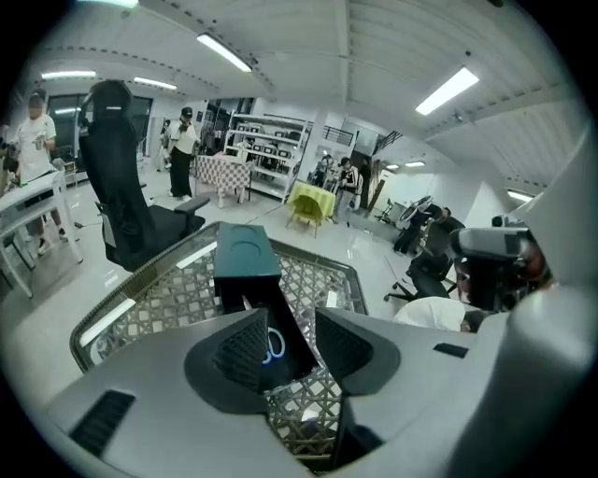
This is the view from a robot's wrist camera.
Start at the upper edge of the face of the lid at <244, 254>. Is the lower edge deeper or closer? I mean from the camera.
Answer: closer
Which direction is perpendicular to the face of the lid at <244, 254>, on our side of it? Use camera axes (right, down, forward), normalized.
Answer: x=0.29, y=-0.84, z=-0.47
